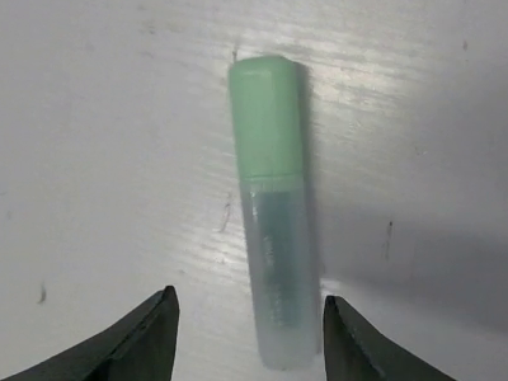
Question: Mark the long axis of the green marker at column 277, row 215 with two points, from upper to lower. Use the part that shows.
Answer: column 261, row 56 and column 292, row 368

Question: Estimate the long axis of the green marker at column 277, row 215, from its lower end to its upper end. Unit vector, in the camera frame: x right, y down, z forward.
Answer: [-0.11, -0.97, -0.21]

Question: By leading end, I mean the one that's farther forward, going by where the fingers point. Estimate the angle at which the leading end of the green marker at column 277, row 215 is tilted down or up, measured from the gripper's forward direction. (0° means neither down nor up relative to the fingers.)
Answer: 58° up.

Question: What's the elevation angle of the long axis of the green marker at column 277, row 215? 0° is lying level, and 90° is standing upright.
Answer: 5°.

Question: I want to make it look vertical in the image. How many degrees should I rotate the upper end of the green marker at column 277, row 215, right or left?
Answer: Turn it 6° right.

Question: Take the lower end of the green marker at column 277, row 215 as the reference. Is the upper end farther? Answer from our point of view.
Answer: No.

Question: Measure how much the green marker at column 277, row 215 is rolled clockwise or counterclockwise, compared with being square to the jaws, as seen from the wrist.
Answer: 7° counterclockwise.

